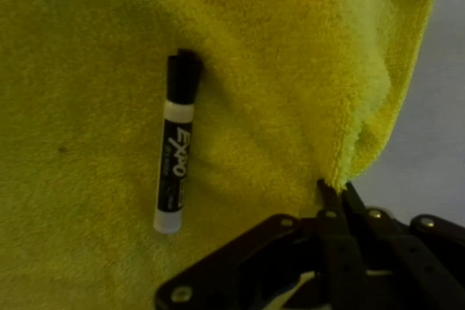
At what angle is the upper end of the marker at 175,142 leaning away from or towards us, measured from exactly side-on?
Towards by 20 degrees
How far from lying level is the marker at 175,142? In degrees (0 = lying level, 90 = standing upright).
9 degrees
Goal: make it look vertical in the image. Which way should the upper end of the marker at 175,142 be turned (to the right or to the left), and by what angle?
Turn it left by 6 degrees
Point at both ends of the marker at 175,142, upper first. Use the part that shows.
184,49 and 166,233
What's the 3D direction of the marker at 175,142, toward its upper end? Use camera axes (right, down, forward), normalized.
x=0.15, y=-0.93, z=-0.33
